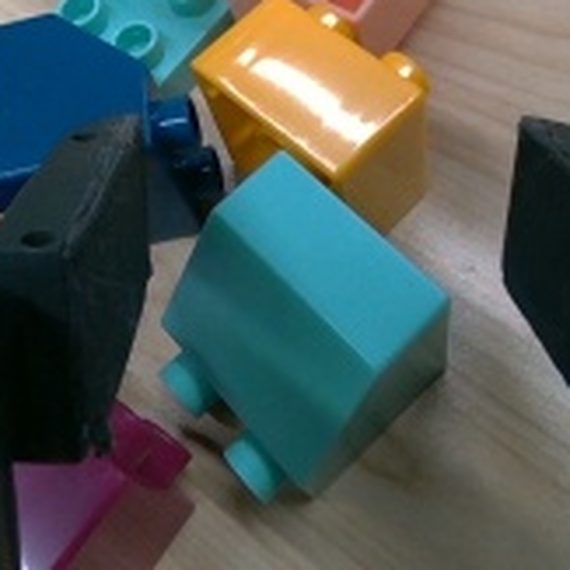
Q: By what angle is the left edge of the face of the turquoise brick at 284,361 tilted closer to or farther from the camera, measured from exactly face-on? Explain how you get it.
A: Normal (right, down, forward): [-0.66, 0.26, -0.71]
Result: 44 deg farther
